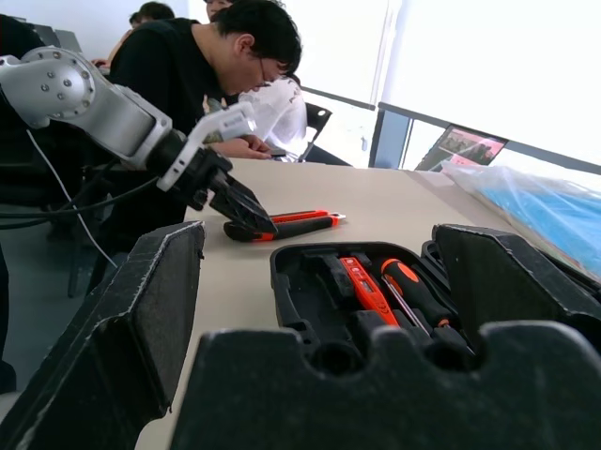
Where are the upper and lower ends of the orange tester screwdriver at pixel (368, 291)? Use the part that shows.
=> (344, 255) and (394, 329)
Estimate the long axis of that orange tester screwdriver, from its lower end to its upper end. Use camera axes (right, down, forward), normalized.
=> [-0.26, -0.46, 0.85]
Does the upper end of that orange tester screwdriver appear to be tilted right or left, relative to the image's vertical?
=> Left.
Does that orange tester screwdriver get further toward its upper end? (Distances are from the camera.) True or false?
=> True.
